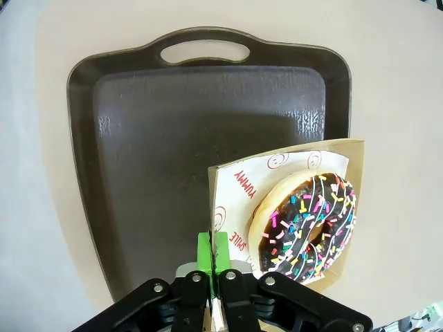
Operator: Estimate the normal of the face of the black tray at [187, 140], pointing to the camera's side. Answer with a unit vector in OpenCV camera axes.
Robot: (0.01, 0.29, -0.96)
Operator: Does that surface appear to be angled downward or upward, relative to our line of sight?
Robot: downward
